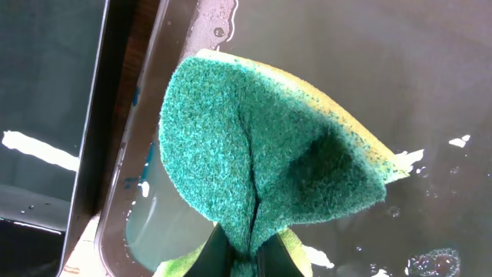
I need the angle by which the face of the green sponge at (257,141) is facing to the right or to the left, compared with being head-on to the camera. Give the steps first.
Normal (right, down, forward): [-0.12, -0.07, -0.99]
Result: left by 4 degrees
